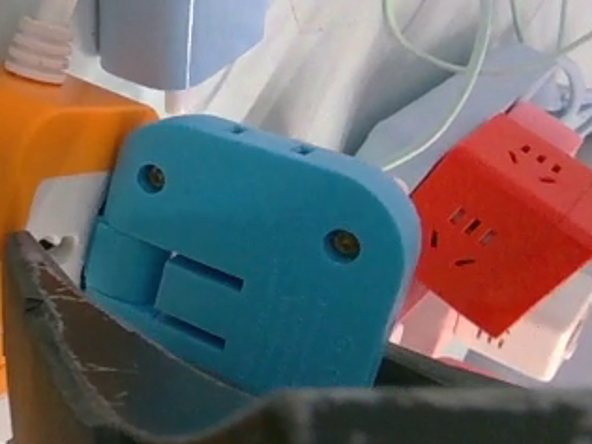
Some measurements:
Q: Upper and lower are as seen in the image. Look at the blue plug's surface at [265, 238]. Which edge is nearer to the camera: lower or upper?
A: Upper.
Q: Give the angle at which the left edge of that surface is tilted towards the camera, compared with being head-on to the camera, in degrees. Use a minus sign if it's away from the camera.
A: -16
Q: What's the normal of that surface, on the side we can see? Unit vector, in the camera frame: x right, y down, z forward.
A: [-0.24, 0.18, -0.95]
